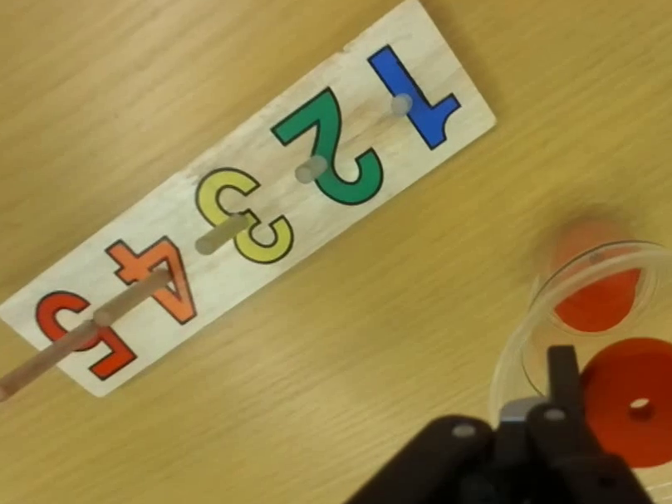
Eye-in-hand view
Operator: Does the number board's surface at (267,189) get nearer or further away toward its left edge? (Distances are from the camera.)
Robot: Further away
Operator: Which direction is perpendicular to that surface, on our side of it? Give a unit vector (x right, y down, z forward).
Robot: x=-0.21, y=0.34, z=-0.92
